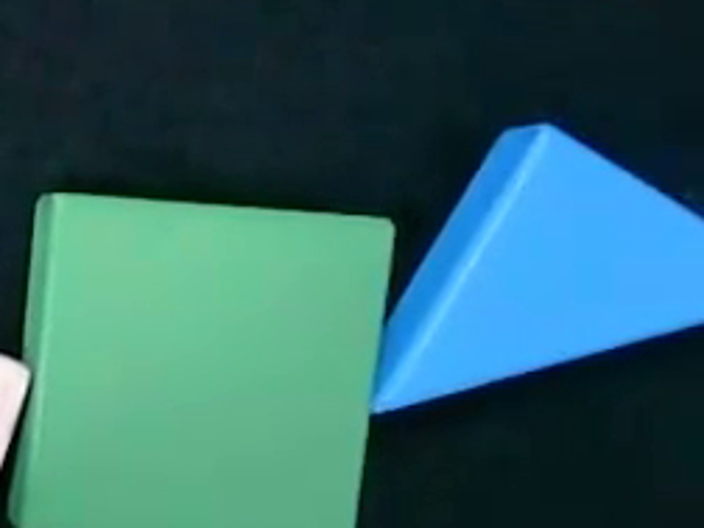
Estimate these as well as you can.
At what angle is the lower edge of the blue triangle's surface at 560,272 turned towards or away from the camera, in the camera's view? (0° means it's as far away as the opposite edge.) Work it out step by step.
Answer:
Normal (right, down, forward): (0.42, 0.04, -0.91)
Result: 3 degrees away
